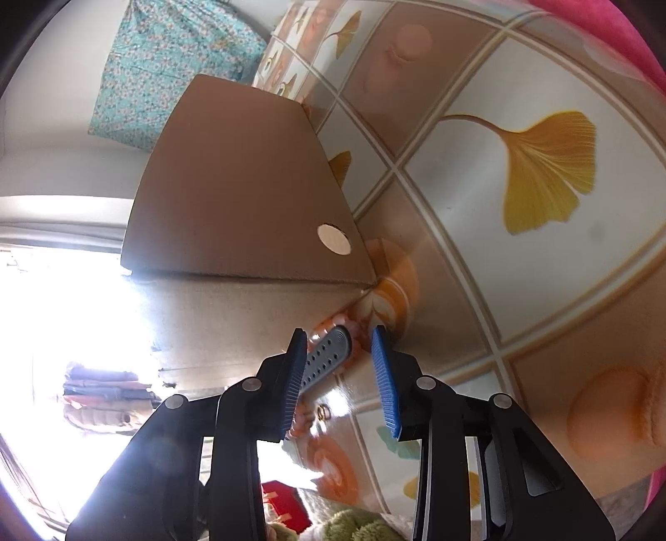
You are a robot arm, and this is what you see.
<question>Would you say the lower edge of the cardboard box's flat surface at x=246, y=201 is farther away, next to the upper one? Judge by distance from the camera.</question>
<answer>No</answer>
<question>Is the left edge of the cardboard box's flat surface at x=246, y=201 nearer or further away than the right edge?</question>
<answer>Nearer</answer>
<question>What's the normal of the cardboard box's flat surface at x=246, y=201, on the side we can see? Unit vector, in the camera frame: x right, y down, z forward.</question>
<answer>[0.55, -0.52, -0.65]</answer>
